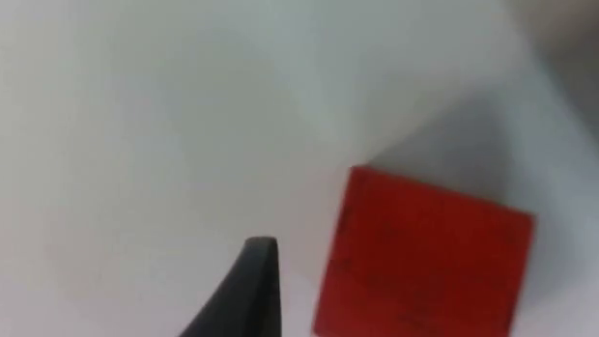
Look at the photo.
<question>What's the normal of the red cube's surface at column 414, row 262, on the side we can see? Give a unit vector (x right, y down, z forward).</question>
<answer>[-0.21, -0.04, -0.98]</answer>
